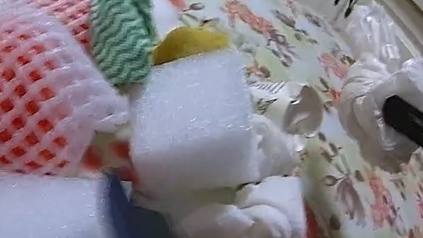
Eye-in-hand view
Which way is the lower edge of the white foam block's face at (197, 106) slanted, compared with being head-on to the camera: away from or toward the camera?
Toward
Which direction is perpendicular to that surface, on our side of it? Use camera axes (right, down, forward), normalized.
x=-0.09, y=-0.54, z=-0.84
